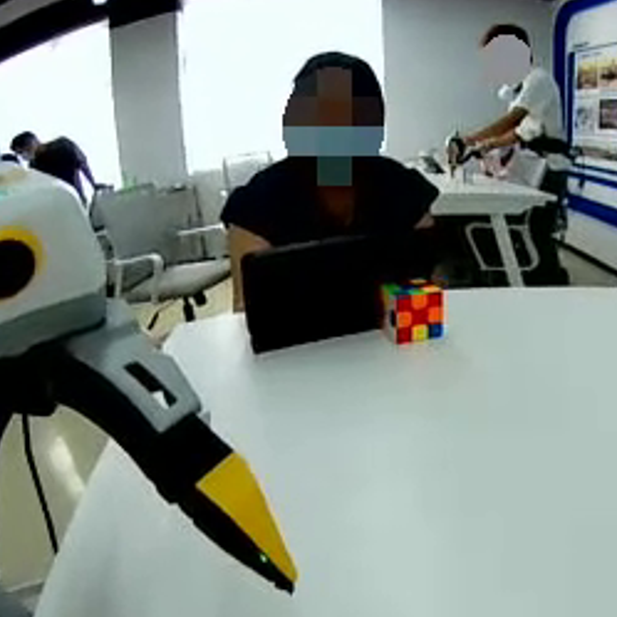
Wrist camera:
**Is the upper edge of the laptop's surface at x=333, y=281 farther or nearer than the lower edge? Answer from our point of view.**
nearer

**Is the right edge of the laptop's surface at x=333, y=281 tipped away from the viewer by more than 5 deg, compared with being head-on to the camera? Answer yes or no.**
yes

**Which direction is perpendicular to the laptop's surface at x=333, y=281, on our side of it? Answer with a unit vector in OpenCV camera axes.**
[0.27, 0.47, -0.84]

